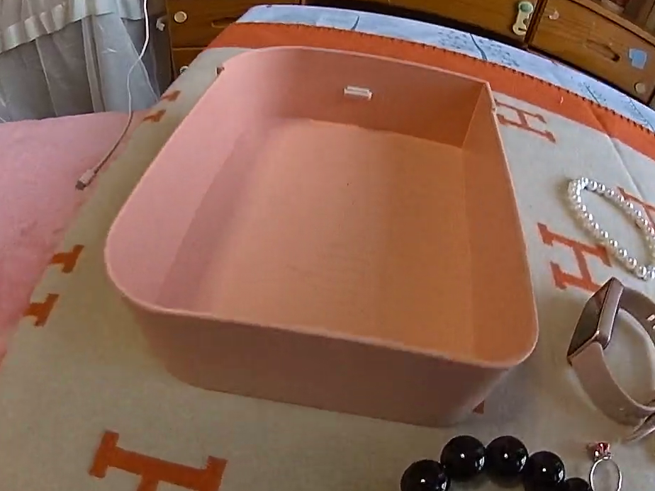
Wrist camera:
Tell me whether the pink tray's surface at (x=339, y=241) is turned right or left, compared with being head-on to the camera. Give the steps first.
Normal (right, down, forward): [0.08, -0.68, -0.73]
Result: Right.
